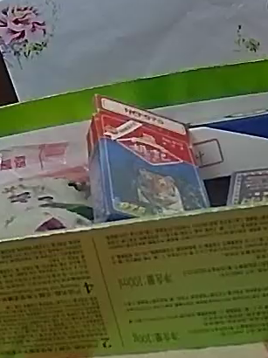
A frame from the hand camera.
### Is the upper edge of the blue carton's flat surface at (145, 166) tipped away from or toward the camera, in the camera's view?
Away.

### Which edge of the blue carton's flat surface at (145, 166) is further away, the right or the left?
The right edge.

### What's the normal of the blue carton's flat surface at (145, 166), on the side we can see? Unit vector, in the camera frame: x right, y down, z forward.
(0.39, -0.75, -0.53)

